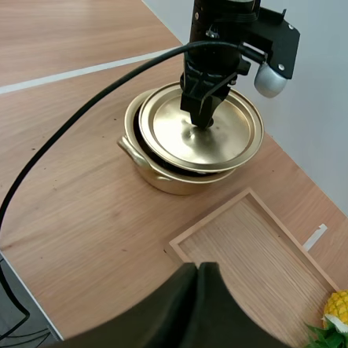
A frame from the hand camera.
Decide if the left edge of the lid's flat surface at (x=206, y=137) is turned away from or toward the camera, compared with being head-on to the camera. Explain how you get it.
Normal (right, down, forward): [0.18, -0.53, -0.83]
Result: toward the camera
